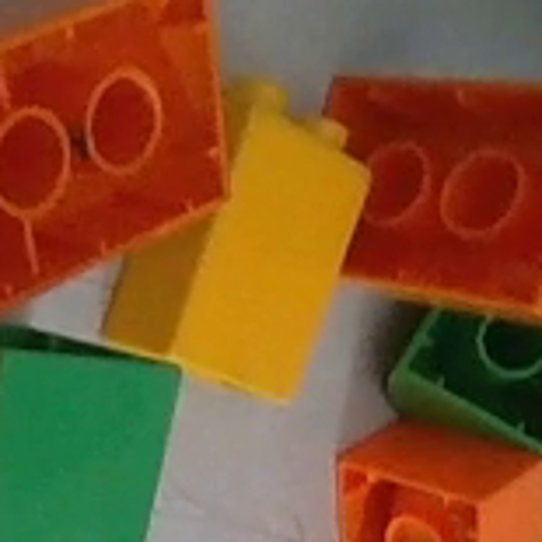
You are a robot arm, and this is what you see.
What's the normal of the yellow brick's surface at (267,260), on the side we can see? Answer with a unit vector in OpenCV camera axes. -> (0.75, 0.16, -0.65)
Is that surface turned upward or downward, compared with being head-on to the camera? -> Downward.
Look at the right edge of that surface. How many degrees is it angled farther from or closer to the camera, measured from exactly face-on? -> 49 deg farther from the camera.
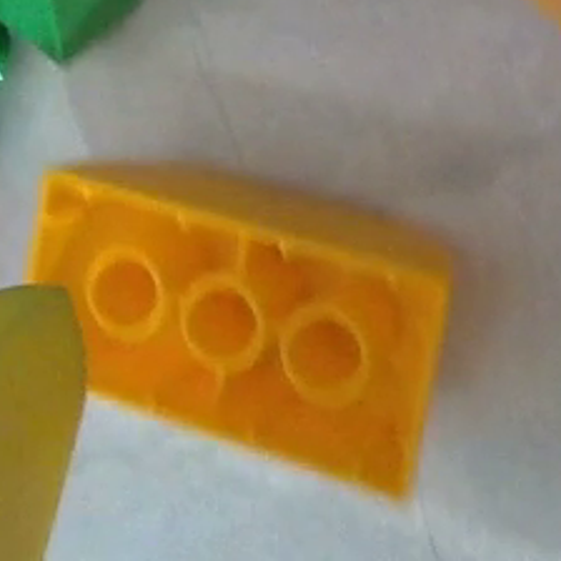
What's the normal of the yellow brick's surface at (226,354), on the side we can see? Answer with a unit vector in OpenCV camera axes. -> (-0.39, 0.22, -0.89)
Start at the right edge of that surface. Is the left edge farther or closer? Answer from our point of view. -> Farther.
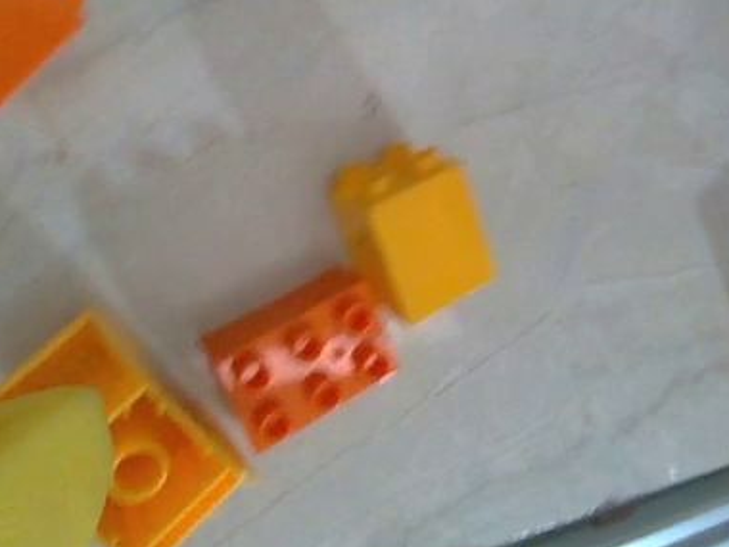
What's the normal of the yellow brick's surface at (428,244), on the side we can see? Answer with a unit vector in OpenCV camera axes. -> (0.38, 0.26, -0.89)
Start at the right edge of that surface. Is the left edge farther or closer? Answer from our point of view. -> Closer.
